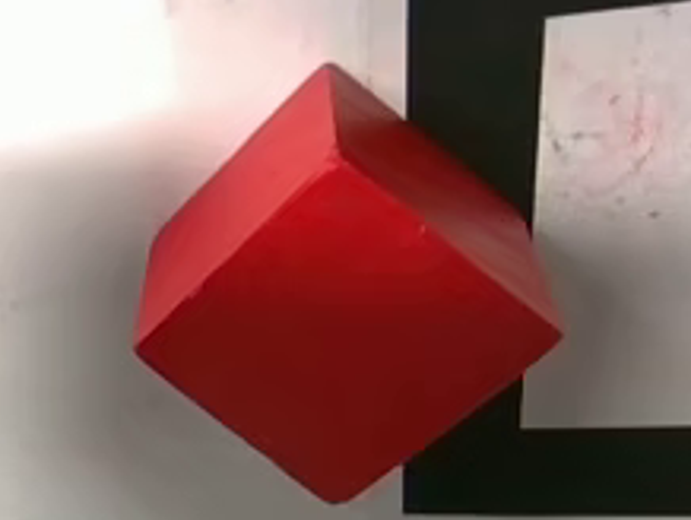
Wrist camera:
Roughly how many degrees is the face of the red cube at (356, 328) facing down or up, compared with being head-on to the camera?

Down by 28°.

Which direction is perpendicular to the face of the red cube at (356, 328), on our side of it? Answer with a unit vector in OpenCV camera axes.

[0.04, 0.43, -0.90]

